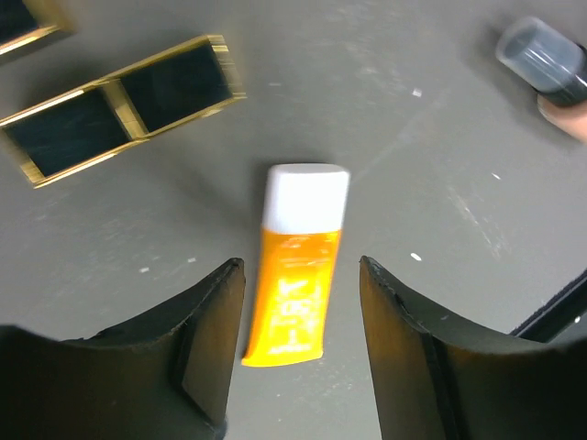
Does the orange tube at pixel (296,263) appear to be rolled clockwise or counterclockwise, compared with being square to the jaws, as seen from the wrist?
CW
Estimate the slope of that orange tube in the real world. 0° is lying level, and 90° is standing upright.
4 deg
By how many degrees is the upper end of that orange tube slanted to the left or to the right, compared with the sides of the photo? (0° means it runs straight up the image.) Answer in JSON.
{"direction": "right", "degrees": 7}
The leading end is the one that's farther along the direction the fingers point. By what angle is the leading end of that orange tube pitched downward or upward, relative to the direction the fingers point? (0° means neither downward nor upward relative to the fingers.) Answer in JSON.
{"direction": "up", "degrees": 59}
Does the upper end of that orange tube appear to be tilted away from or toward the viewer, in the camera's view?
toward
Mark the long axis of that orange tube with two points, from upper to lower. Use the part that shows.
(309,160) and (282,373)
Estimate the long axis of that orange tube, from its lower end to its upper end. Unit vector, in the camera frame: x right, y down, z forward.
(0.11, -0.94, -0.32)
